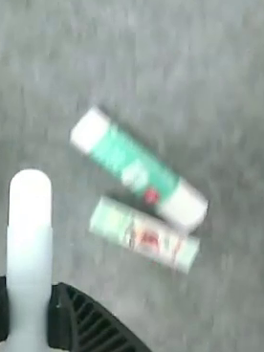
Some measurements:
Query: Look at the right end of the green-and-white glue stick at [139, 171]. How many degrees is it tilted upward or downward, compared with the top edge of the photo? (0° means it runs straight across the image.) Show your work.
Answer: Ends: right [202, 220]; left [78, 122]
Result: 39 degrees downward
